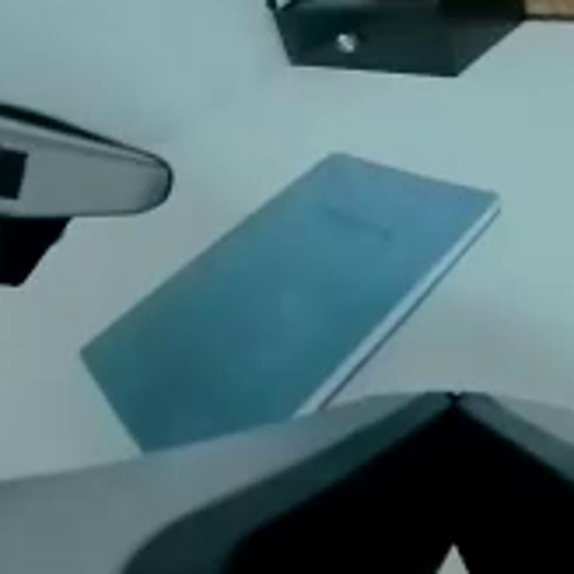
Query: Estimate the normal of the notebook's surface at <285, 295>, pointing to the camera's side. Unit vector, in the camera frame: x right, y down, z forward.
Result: x=-0.40, y=-0.69, z=-0.61
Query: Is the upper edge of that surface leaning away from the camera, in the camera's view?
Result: yes
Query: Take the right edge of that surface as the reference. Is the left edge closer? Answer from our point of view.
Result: no
